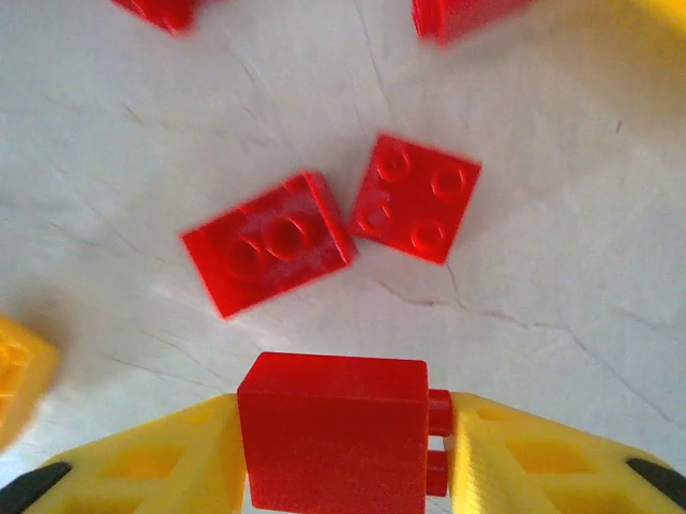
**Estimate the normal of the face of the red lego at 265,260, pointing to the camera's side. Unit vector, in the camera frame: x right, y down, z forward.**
[-0.17, 0.15, -0.97]

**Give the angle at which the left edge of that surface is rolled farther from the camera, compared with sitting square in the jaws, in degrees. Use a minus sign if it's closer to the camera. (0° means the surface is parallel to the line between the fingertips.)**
10

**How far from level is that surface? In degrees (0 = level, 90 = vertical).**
2 deg

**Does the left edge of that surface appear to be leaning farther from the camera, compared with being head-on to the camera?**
yes

